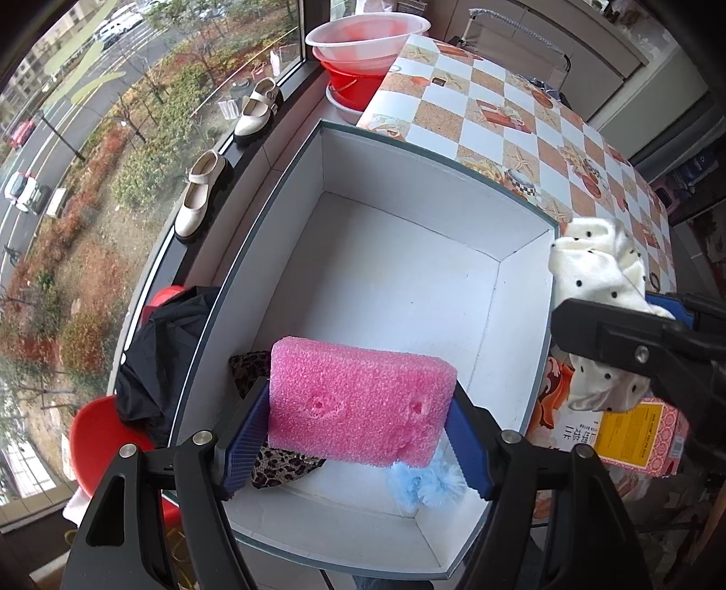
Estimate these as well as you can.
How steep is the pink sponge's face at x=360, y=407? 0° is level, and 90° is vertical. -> 15 degrees
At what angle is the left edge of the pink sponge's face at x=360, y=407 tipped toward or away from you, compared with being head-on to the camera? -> 0 degrees
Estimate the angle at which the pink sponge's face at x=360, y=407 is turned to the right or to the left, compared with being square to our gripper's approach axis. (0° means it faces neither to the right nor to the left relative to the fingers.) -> 2 degrees left
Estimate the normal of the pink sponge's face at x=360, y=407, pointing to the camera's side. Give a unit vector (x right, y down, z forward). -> [0.01, 0.00, -1.00]
